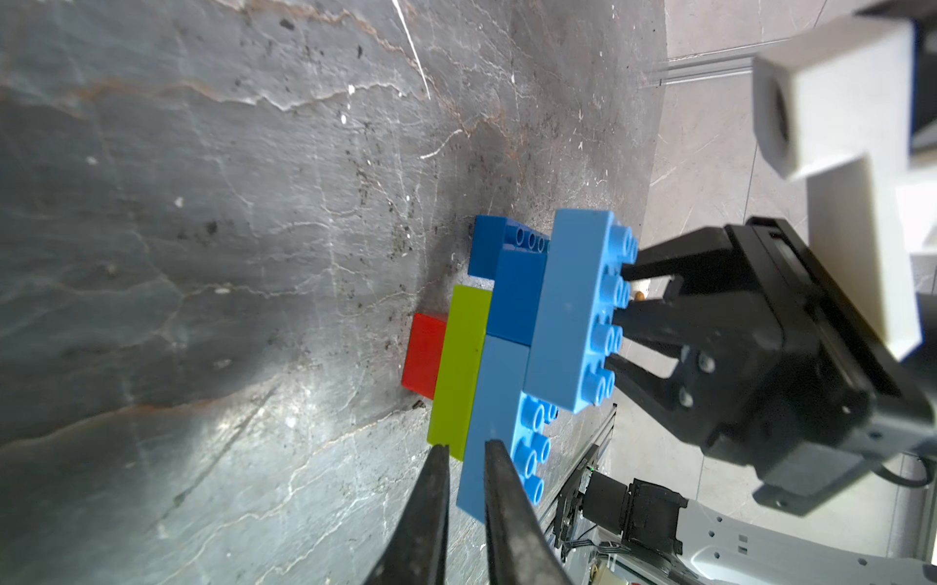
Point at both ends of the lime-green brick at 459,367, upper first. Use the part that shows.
473,287 and 443,457
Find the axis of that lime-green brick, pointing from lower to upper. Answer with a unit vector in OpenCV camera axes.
x=0.18, y=-0.98, z=0.00
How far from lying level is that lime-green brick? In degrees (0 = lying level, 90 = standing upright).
1°
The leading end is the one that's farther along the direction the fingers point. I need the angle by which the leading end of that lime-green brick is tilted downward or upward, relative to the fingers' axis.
upward by 61°
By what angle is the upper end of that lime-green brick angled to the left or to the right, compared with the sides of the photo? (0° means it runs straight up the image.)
to the right by 10°
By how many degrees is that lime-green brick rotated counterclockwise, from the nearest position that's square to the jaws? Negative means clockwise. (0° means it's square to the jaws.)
-12
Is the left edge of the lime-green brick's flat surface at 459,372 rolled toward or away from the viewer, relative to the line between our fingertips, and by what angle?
away from the viewer by 30°
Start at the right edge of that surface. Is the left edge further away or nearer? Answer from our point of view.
further away
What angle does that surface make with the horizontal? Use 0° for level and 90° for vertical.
87°
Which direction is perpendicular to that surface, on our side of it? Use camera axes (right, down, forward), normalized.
x=-0.50, y=-0.09, z=-0.86
